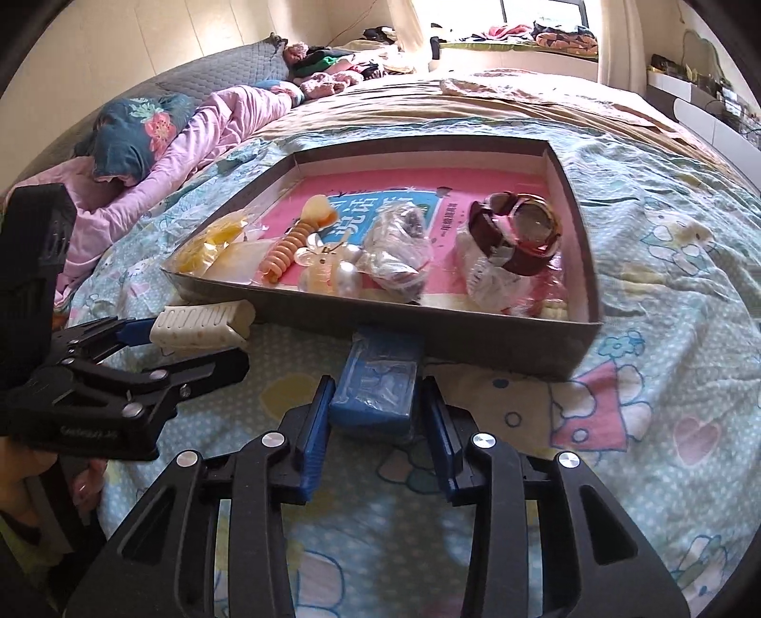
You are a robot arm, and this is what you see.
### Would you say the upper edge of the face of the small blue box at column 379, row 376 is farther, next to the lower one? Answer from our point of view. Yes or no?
Yes

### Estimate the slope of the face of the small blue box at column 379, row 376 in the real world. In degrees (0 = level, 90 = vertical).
12 degrees

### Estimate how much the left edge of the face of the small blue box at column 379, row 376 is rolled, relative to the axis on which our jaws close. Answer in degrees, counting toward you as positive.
-2

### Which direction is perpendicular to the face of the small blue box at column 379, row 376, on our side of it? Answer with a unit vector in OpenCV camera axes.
(-0.02, -0.69, -0.73)

